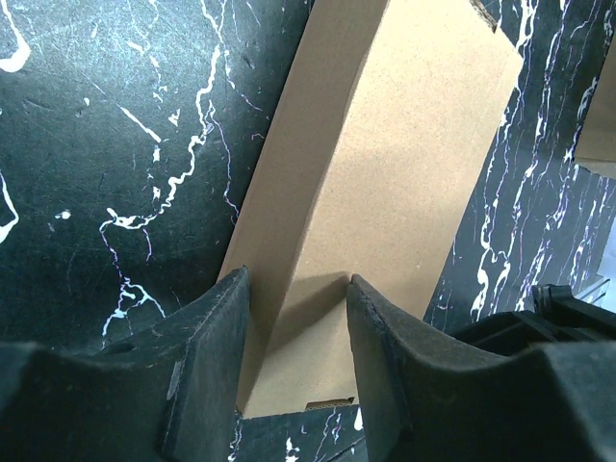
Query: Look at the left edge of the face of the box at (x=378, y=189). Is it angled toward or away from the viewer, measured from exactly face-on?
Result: toward the viewer
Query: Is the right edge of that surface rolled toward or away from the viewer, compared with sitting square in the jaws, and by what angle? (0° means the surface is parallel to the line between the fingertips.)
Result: 35 deg away from the viewer
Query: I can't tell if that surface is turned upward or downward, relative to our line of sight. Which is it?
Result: downward
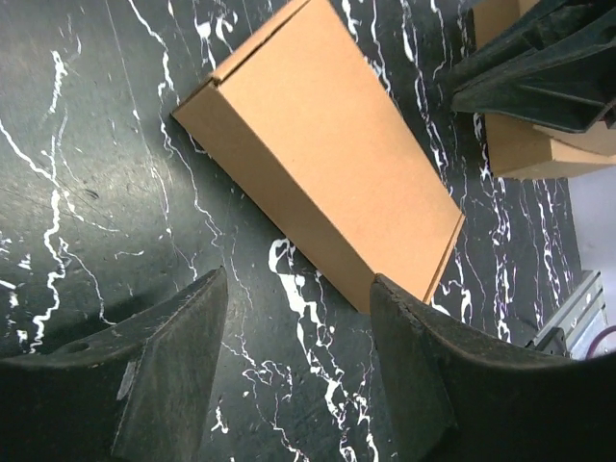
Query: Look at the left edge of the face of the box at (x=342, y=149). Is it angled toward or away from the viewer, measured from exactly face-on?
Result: toward the viewer
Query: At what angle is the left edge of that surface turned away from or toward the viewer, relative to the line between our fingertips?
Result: 39 deg toward the viewer
